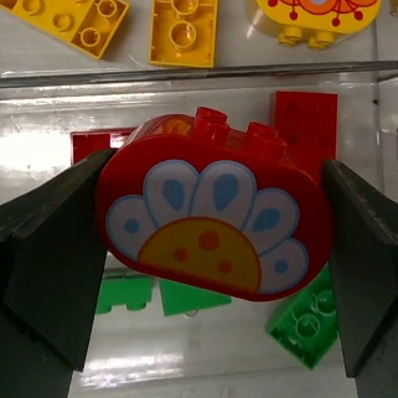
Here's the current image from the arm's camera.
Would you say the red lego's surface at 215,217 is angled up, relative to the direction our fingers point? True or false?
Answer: True.
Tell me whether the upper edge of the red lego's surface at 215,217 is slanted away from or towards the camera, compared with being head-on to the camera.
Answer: Towards.
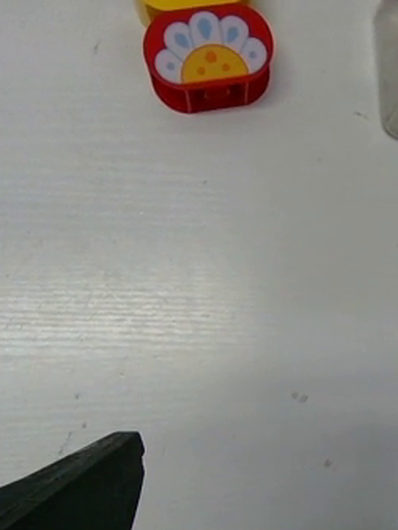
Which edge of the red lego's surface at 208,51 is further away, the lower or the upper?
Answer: Upper.
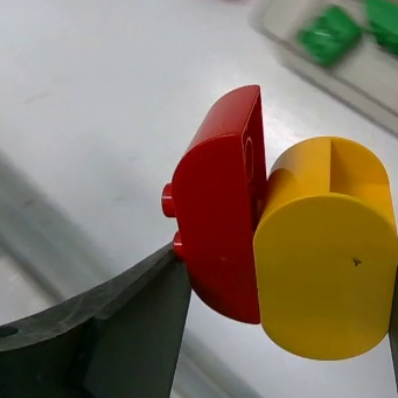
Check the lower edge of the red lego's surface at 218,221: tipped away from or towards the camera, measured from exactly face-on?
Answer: Away.
